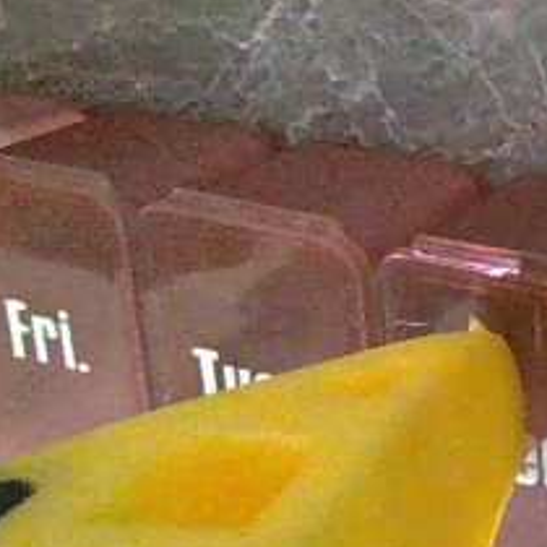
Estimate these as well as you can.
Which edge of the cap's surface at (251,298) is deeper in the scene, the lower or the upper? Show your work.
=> Normal (right, down, forward): x=-0.66, y=0.38, z=-0.65
Result: Lower
